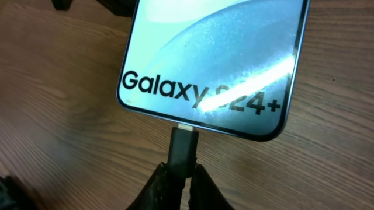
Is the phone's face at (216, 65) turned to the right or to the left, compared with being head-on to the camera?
to the left

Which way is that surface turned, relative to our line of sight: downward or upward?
upward

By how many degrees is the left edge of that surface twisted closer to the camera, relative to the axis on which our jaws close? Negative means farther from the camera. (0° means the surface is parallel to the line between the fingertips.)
-18

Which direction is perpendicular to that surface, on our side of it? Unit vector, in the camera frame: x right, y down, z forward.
[-0.30, -0.08, -0.95]

